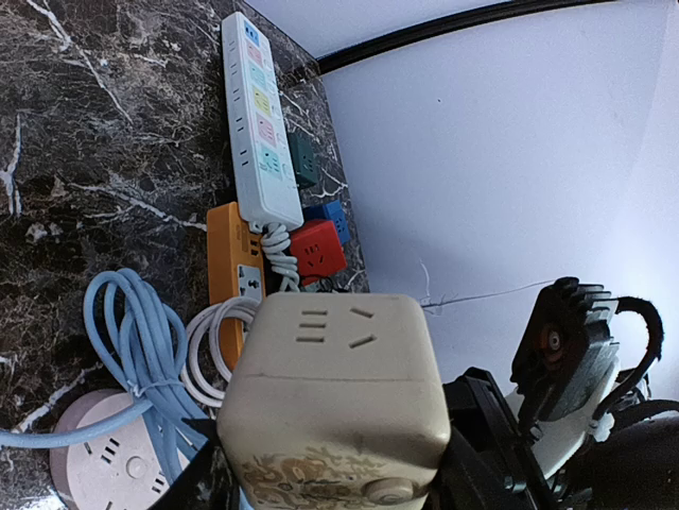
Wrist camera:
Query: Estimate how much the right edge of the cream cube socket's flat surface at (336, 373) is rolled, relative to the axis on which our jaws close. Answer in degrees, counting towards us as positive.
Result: -1
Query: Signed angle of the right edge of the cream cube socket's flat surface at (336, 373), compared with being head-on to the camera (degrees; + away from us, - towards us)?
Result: 0
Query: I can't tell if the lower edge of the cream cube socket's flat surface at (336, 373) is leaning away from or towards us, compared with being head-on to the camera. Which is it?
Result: Towards us.
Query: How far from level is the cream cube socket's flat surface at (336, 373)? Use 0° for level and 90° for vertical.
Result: 69 deg.
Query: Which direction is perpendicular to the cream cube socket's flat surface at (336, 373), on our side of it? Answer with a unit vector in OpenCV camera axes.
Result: [0.01, -0.87, -0.50]
